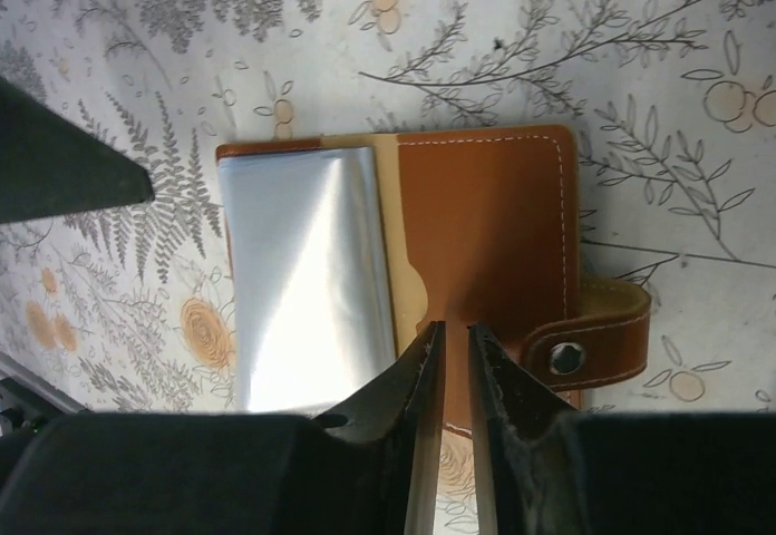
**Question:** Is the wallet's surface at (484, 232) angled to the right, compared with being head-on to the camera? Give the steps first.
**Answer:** Normal (right, down, forward): x=-0.70, y=0.28, z=-0.66
Result: no

